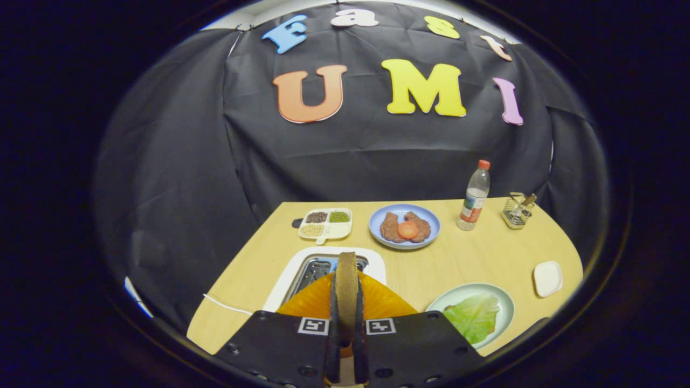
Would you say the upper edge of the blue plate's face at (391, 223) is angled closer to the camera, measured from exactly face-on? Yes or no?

No.

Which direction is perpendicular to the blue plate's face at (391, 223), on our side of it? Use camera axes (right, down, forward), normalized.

(-0.13, -0.87, -0.47)

